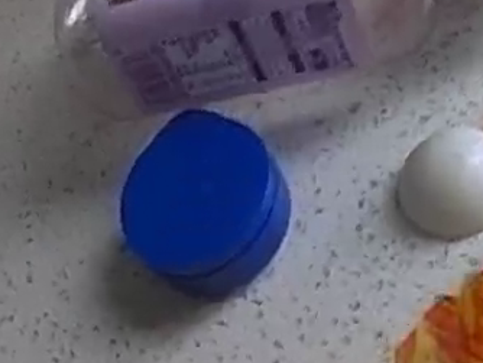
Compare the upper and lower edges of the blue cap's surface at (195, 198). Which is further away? Upper
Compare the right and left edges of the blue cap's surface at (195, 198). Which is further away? Left
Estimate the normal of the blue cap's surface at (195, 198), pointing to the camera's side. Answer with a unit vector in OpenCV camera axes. (-0.36, -0.47, -0.81)
